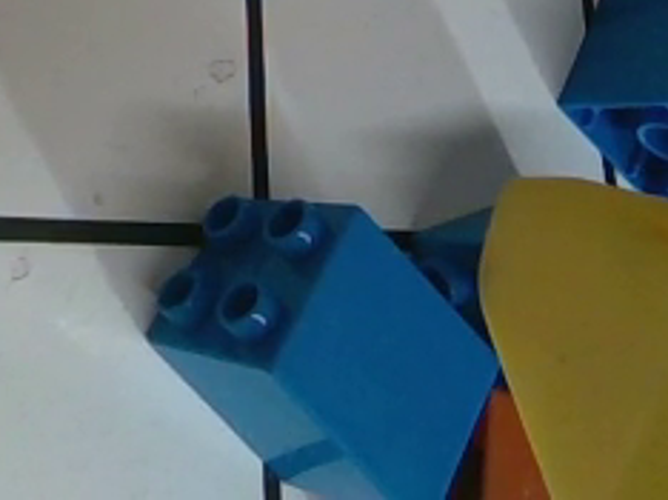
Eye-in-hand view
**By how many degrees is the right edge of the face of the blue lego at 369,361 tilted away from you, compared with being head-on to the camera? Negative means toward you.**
44

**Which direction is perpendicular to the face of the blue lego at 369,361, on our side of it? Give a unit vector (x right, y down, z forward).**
[0.67, 0.05, -0.74]

